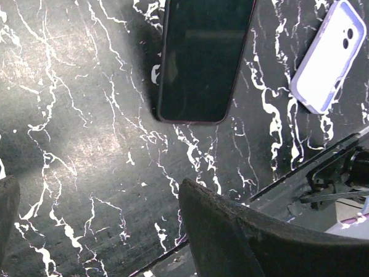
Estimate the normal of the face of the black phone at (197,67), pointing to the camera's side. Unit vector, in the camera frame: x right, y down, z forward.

x=0.15, y=0.58, z=-0.80

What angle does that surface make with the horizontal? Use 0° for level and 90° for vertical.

39 deg.

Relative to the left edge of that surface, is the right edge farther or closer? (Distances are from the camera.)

Farther.

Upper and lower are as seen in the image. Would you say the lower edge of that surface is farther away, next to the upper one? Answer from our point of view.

Yes.

